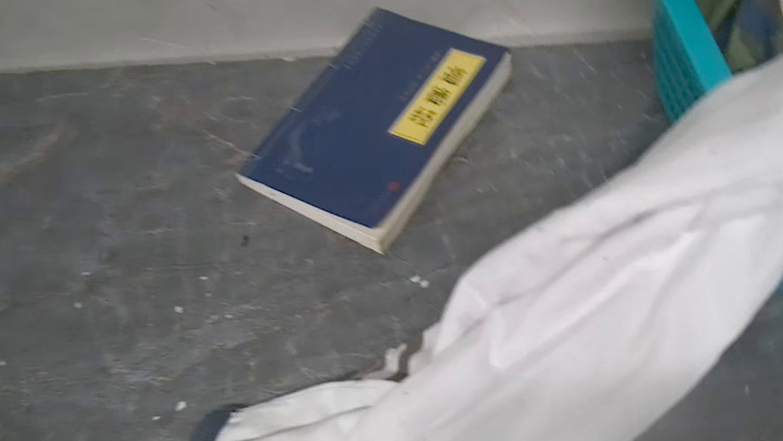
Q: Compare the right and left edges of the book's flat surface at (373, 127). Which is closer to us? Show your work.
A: Normal (right, down, forward): [-0.27, -0.69, -0.67]
Result: Right
